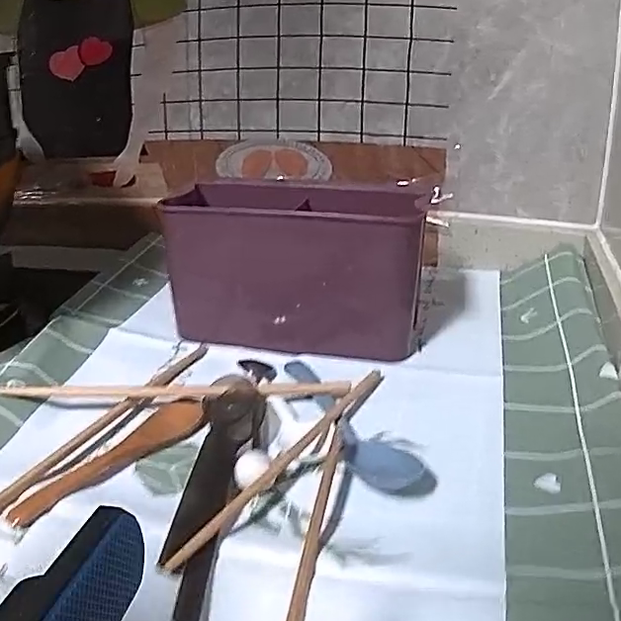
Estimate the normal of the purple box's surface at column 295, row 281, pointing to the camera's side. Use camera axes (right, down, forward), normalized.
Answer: (-0.24, 0.43, -0.87)
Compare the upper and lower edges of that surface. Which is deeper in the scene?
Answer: lower
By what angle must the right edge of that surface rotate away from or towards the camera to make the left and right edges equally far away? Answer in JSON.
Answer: {"turn": "away", "degrees": 17}
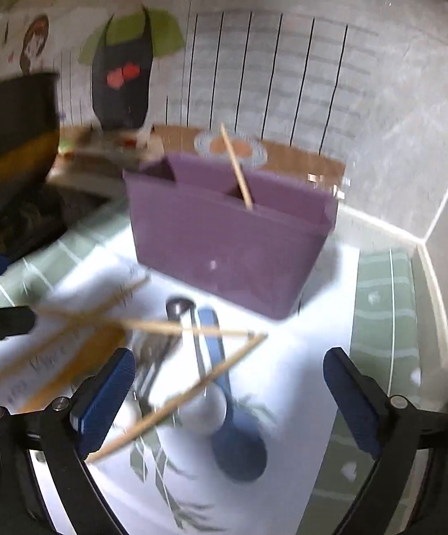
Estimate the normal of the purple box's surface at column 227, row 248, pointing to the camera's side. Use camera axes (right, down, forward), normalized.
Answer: (-0.42, 0.56, -0.72)
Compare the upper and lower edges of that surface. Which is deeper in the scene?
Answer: lower
